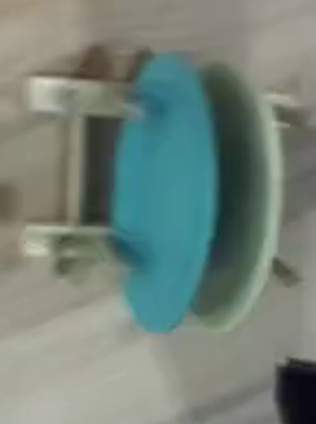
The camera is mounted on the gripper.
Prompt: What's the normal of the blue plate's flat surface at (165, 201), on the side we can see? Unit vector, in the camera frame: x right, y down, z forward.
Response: x=-0.93, y=-0.04, z=-0.36

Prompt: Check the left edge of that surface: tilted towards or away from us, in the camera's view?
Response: Away from us.

